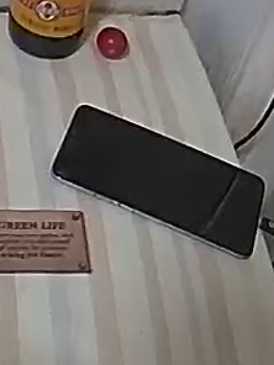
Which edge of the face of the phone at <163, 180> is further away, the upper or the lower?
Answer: the upper edge
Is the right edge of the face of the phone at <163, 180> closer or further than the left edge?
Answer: further
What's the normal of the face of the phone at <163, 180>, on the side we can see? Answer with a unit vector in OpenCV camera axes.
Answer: [0.27, -0.58, -0.77]
